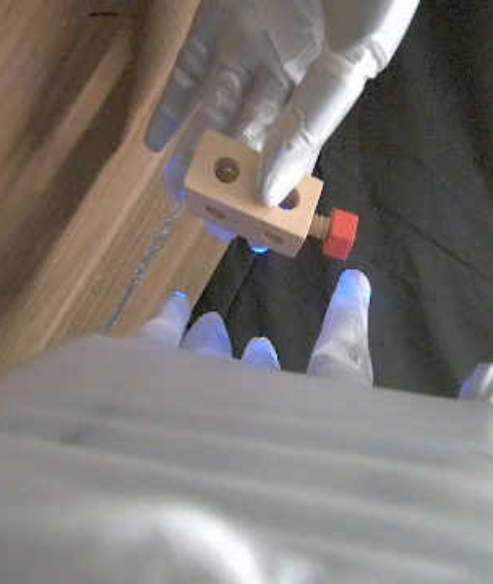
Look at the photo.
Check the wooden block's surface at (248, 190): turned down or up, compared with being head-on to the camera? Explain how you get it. Normal (right, down, forward): [0.06, -0.14, -0.99]
Result: up
